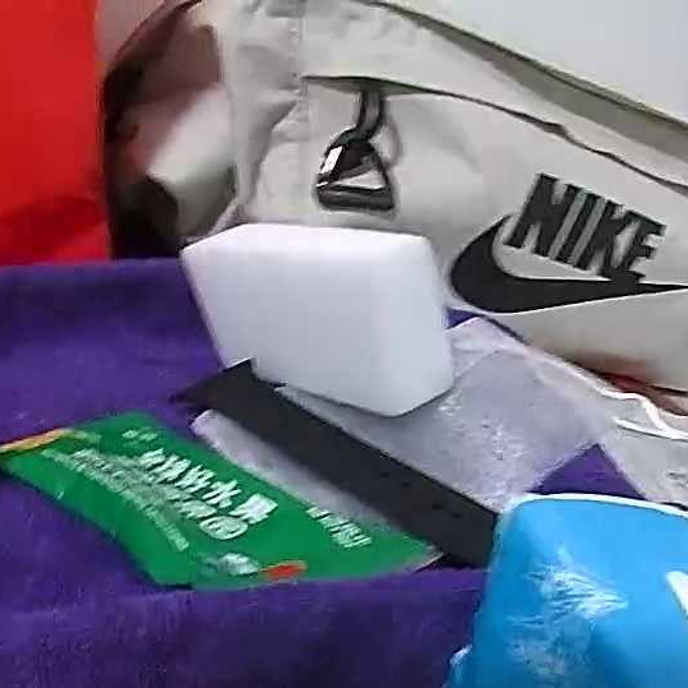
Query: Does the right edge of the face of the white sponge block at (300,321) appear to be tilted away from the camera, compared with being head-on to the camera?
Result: No.
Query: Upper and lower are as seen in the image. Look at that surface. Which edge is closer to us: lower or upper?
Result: Upper.
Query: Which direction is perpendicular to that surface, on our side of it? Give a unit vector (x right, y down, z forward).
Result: [-0.65, 0.27, -0.72]
